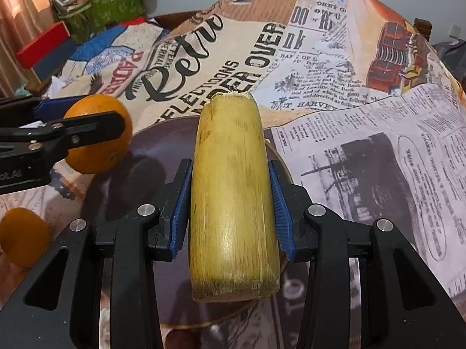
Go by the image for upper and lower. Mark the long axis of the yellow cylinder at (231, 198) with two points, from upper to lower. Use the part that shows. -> (227, 93) and (235, 301)
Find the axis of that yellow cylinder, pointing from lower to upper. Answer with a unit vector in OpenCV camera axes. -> x=-0.04, y=-0.91, z=0.41
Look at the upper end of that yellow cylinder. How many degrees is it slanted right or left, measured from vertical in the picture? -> Left by 2°.
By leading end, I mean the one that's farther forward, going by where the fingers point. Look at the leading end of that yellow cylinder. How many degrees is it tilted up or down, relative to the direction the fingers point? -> Up by 35°.
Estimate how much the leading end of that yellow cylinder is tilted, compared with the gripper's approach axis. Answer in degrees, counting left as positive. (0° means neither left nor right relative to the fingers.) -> 2
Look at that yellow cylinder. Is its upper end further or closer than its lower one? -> Further.
